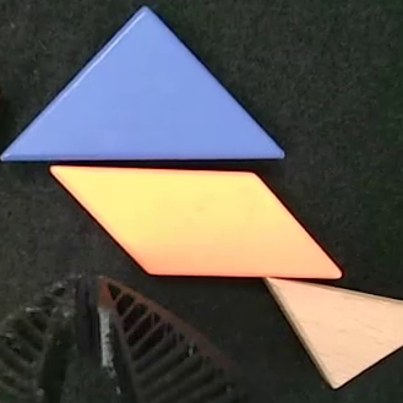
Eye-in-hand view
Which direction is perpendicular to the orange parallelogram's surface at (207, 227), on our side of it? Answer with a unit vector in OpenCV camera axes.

(0.18, 0.13, -0.98)

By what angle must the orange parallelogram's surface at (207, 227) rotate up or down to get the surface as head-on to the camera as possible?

turn it 10 degrees up

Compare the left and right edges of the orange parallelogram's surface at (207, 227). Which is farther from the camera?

right

